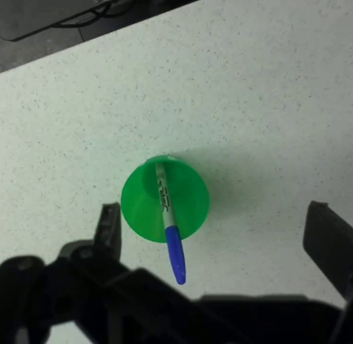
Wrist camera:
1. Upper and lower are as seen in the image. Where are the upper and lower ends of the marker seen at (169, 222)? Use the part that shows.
(158, 163) and (182, 284)
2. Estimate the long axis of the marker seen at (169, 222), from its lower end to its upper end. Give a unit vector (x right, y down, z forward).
[-0.18, -0.76, 0.62]
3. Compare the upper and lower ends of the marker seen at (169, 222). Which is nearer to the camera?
lower
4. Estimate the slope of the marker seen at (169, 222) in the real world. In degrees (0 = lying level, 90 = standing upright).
53 degrees
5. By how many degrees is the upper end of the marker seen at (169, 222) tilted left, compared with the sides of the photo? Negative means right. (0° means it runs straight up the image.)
11
